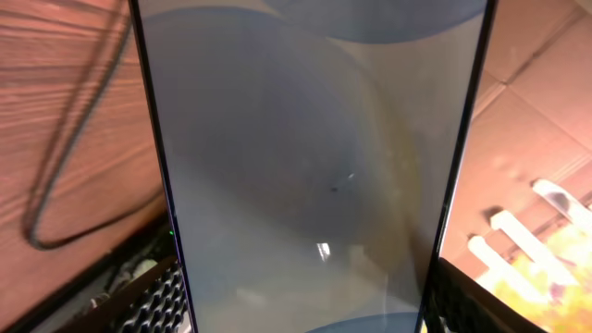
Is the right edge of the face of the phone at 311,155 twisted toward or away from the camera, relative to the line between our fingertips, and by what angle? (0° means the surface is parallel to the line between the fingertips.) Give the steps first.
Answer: Normal (right, down, forward): x=-0.03, y=0.33, z=-0.94
Line between the fingertips: x=1.00, y=0.01, z=0.00
Result: 2° toward.
